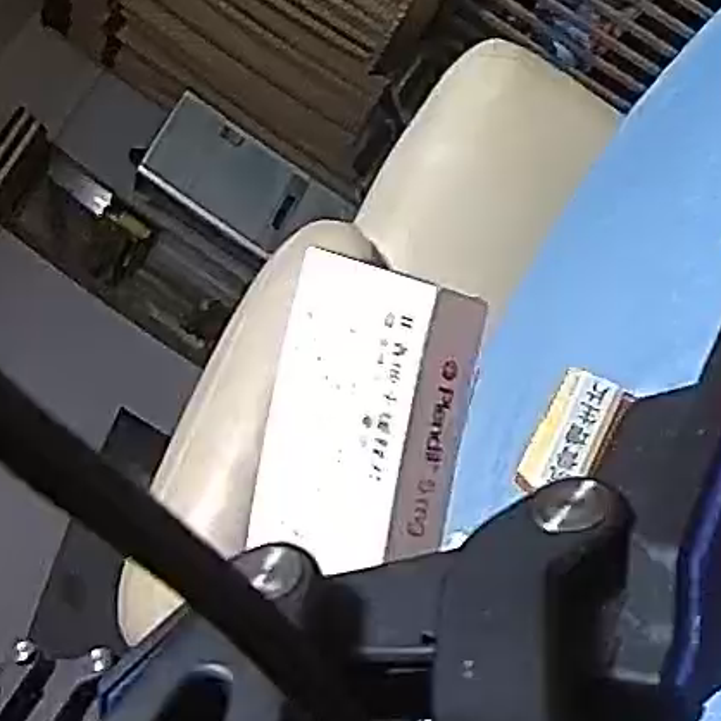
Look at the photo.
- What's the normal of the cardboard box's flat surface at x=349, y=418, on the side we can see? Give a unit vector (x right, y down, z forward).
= [-0.76, -0.14, -0.63]
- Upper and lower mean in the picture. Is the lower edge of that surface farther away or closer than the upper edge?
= Closer
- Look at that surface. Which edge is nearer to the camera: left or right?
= Right
